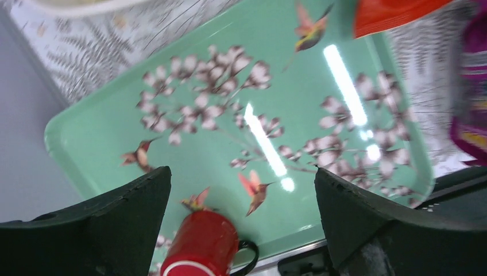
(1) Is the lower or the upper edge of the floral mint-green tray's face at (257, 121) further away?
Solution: Lower
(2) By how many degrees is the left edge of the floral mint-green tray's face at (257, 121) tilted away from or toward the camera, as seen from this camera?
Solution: Away by 4°
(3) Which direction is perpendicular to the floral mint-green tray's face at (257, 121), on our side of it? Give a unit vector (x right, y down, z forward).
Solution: (-0.13, 0.29, -0.95)
